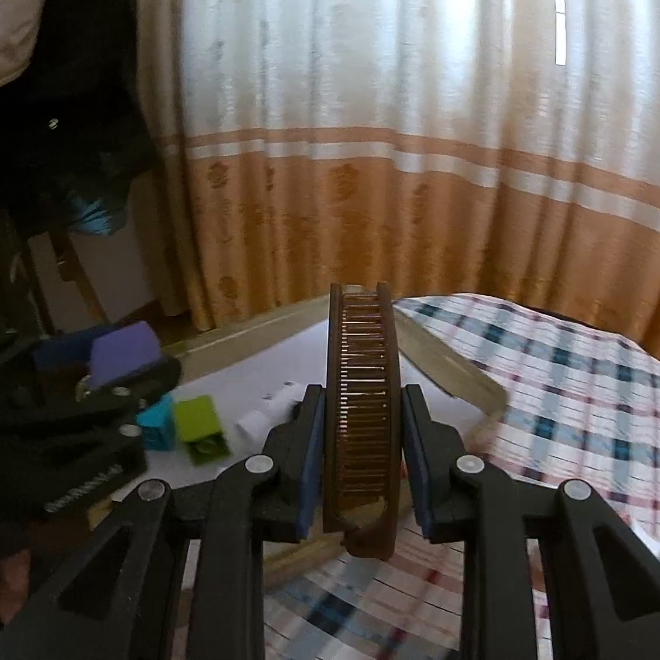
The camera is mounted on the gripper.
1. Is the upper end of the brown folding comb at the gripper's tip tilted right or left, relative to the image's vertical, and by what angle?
right by 1 degree
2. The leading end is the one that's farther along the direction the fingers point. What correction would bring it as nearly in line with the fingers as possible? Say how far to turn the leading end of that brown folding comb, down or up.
turn it down by 35 degrees
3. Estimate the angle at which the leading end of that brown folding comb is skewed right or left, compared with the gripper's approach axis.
right by 1 degree
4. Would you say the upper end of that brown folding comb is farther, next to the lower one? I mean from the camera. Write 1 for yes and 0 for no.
1
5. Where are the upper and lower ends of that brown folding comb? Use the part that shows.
(364, 283) and (360, 559)
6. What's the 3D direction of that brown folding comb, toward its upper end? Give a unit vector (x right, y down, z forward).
[0.07, -0.81, 0.58]
